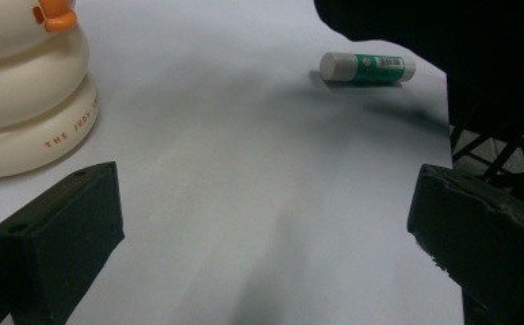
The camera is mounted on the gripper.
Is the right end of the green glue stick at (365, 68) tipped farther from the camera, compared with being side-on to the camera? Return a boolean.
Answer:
True
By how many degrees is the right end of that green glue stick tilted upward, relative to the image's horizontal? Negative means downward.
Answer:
-2
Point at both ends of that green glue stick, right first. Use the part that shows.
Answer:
(415, 69) and (319, 67)
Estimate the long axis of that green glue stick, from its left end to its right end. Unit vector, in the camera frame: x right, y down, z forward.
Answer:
(0.94, -0.06, 0.33)
